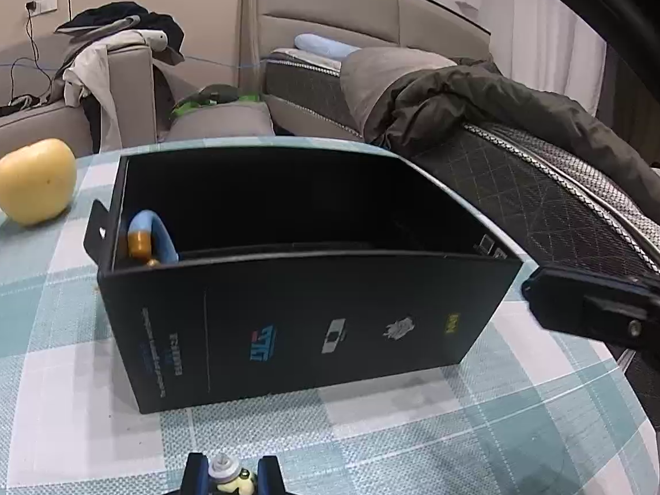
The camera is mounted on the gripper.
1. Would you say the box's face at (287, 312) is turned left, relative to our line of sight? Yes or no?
no
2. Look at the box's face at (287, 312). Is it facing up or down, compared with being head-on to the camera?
down
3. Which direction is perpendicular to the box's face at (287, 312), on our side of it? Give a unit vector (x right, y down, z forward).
(0.38, 0.53, -0.75)
